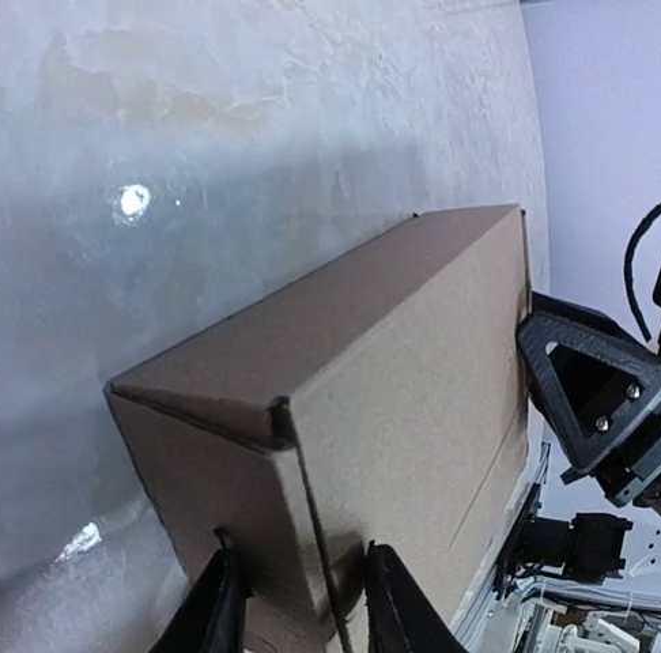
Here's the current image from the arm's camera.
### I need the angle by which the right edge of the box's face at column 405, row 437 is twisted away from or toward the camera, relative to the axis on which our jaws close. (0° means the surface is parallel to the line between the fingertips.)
52 degrees away

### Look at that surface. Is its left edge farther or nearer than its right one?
Nearer

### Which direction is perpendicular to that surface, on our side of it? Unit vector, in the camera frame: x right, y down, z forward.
[0.83, 0.03, -0.56]

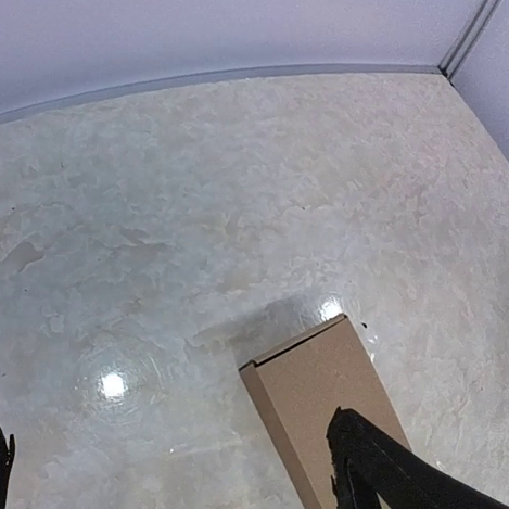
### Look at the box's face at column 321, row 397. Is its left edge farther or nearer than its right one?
Nearer

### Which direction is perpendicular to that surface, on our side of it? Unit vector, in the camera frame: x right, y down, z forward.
[0.24, -0.40, -0.89]

